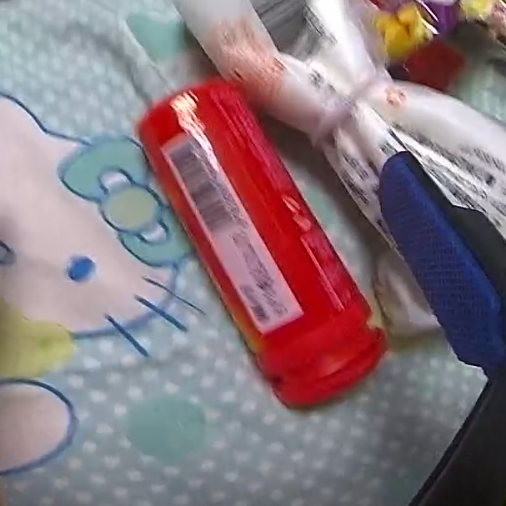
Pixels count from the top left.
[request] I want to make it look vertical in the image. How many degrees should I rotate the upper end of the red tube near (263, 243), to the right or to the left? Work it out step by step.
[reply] Ends: upper (183, 88); lower (344, 393)
Result: turn it right by 28°
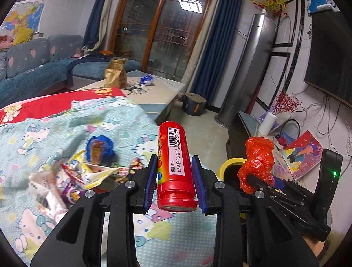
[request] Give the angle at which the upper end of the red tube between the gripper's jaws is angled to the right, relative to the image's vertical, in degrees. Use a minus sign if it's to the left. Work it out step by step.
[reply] Ends: upper (171, 121); lower (176, 212)
Result: -3
